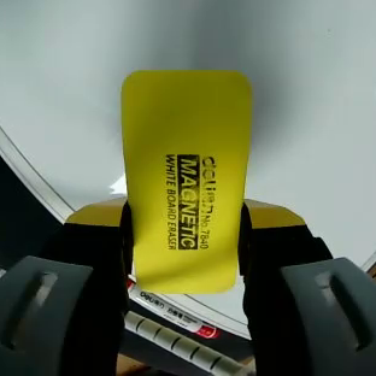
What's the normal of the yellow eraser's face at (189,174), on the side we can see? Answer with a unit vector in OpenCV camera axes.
[0.03, 0.37, -0.93]
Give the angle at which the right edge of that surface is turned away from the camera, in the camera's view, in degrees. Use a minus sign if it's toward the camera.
2
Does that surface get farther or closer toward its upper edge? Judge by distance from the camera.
Closer
